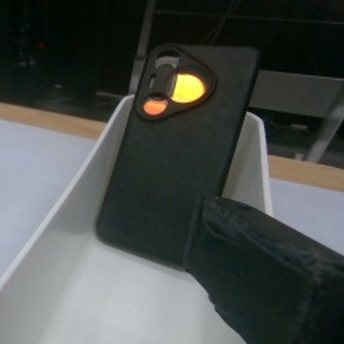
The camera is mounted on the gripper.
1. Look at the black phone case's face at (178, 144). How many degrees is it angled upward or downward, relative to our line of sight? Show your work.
Normal (right, down, forward): [0.00, -0.16, -0.99]
Result: Up by 13 degrees.
